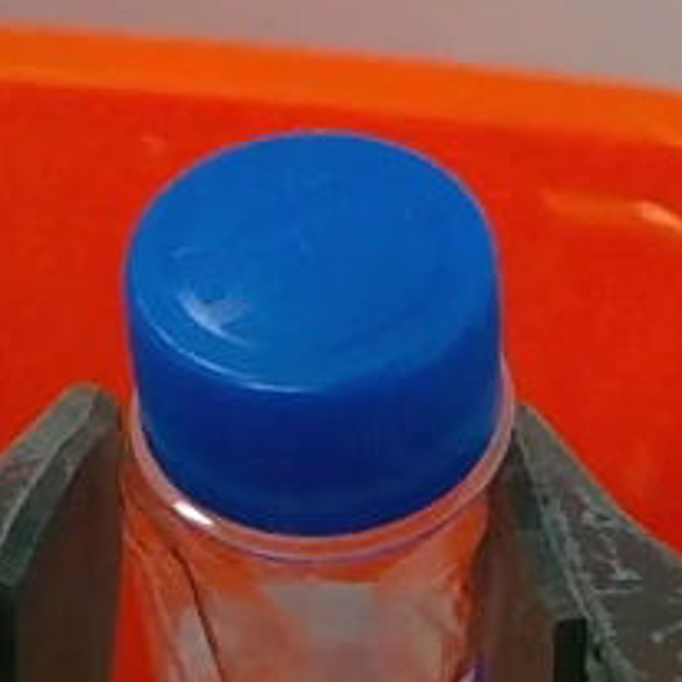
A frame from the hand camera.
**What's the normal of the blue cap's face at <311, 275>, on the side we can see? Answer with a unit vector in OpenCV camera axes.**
x=0.01, y=-0.61, z=-0.79

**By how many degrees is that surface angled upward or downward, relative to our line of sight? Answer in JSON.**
{"direction": "up", "degrees": 40}

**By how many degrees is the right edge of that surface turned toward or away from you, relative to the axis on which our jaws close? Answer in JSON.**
{"direction": "away", "degrees": 1}

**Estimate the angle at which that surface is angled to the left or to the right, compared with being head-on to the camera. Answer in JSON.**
{"direction": "none", "degrees": 0}

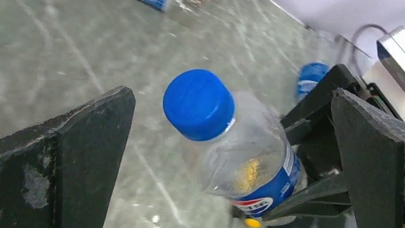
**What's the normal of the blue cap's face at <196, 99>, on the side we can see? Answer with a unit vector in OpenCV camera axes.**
x=-0.19, y=-0.41, z=-0.89

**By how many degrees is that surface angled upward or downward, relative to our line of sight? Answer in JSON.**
{"direction": "up", "degrees": 27}

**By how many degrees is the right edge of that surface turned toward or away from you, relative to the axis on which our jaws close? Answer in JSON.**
{"direction": "toward", "degrees": 5}

